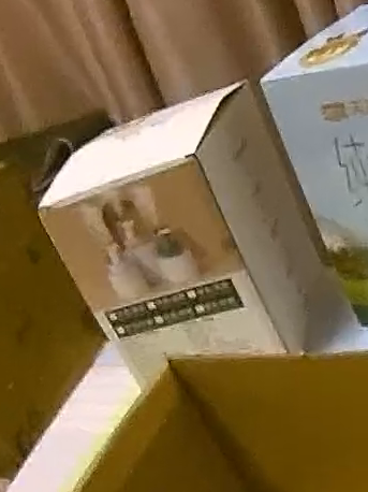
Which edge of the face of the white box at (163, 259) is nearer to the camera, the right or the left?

Right

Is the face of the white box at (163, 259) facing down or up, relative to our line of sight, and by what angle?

Down by 34 degrees

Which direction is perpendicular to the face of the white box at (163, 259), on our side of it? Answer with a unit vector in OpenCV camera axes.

(-0.31, 0.51, -0.80)

